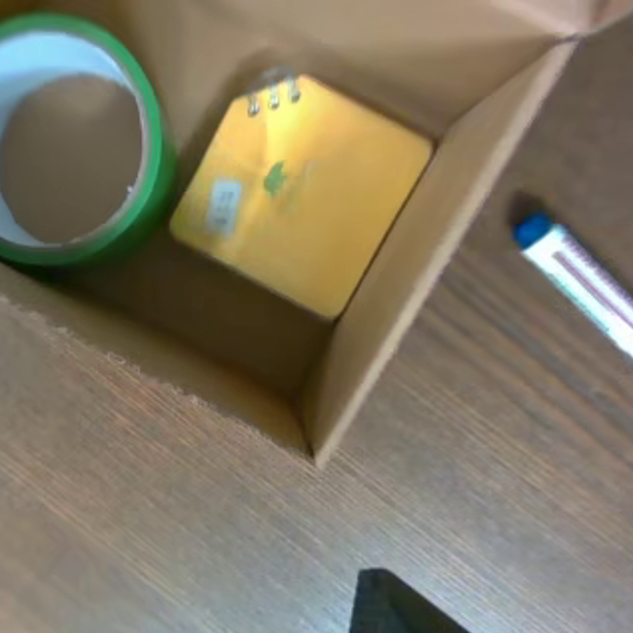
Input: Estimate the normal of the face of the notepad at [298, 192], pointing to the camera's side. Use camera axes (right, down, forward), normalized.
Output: [0.11, 0.07, -0.99]
